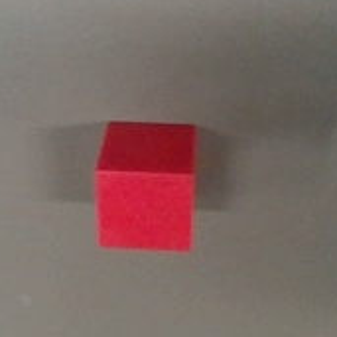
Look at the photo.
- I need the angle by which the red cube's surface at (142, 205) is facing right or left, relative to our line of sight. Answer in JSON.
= {"direction": "left", "degrees": 8}
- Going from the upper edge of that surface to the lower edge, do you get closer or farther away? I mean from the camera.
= farther away
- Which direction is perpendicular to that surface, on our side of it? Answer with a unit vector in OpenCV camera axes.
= [-0.08, 0.56, -0.82]
